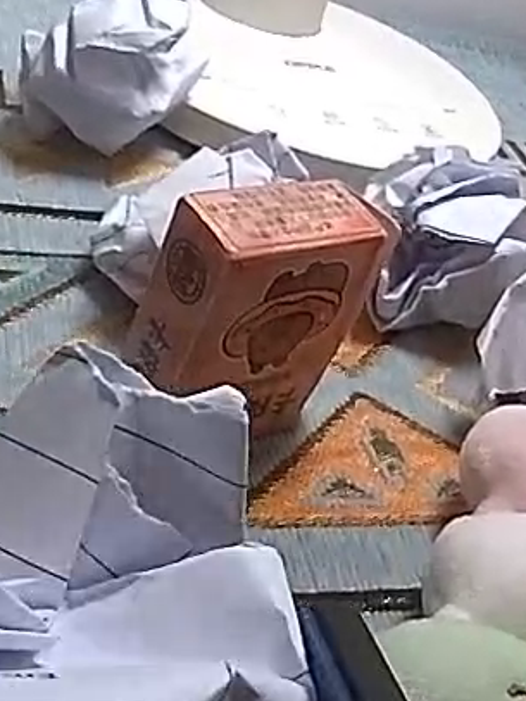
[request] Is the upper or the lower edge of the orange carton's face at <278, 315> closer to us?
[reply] the upper edge
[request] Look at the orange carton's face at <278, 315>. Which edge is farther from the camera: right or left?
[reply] the right edge
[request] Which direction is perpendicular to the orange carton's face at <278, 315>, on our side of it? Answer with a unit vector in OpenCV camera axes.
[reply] (0.54, 0.67, -0.52)
